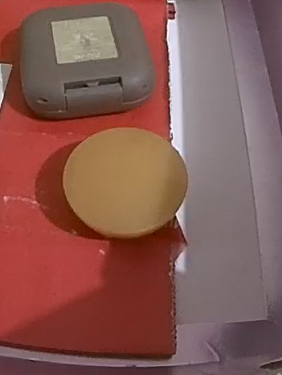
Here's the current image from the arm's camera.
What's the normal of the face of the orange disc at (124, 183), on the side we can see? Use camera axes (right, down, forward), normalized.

x=0.05, y=-0.39, z=-0.92

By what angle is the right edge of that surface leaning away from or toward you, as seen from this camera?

Away by 1 degree.

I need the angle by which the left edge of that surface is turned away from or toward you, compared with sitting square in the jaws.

0 degrees.

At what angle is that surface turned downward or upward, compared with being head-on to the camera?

Up by 24 degrees.

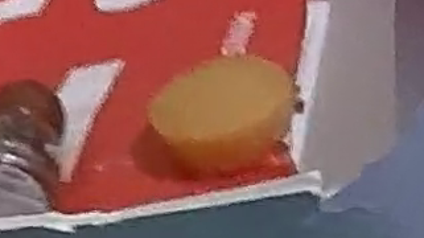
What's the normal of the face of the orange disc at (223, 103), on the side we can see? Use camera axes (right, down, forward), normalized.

x=-0.24, y=-0.77, z=-0.58

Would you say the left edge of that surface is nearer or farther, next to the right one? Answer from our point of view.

Farther.

